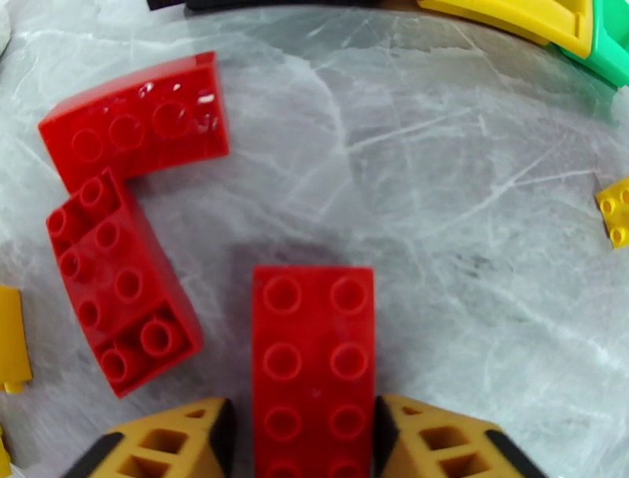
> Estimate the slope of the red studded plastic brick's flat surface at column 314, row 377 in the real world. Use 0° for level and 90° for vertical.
3 degrees
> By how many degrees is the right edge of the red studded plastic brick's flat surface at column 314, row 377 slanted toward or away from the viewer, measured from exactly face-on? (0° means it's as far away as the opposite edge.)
Away by 2 degrees
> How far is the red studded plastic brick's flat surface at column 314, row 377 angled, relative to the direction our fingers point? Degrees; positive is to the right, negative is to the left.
-1
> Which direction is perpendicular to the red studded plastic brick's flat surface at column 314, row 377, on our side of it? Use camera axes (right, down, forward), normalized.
(0.03, -0.20, -0.98)
